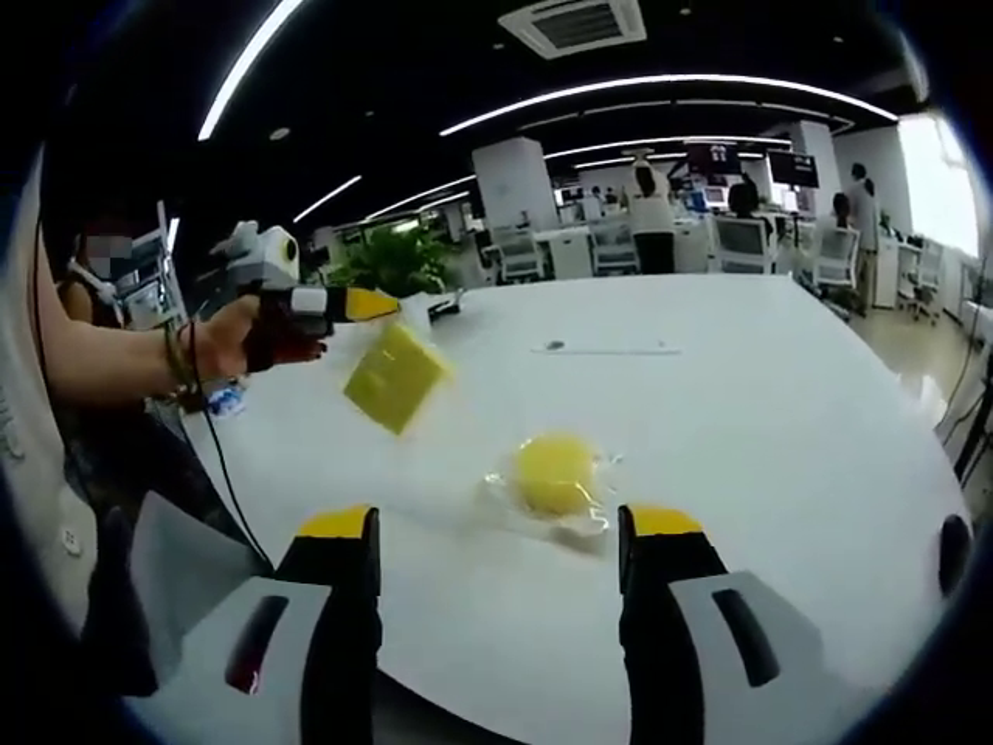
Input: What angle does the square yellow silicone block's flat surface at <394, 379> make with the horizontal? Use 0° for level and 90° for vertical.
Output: 67°.
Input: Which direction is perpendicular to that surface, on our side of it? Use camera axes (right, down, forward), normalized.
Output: (-0.04, 0.07, -1.00)
